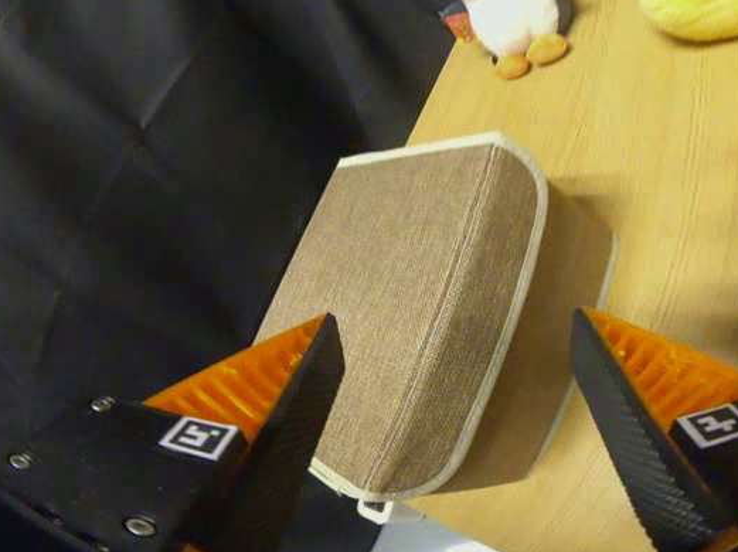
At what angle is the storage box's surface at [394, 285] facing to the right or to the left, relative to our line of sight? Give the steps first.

Normal (right, down, forward): x=-0.76, y=-0.28, z=-0.59
Result: 49° left.

